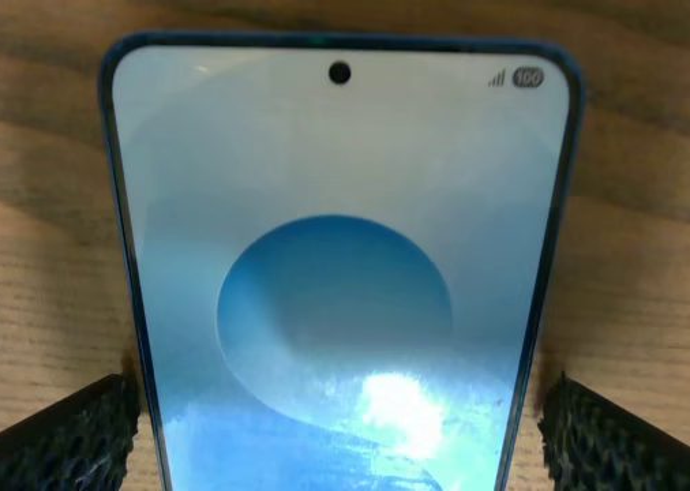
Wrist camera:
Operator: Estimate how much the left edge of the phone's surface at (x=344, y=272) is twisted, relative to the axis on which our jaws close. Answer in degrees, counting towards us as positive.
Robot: 1
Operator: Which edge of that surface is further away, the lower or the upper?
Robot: Lower
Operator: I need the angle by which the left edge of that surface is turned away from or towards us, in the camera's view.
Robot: Towards by 1°
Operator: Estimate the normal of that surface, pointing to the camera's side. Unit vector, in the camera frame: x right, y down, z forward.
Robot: x=0.01, y=0.34, z=-0.94
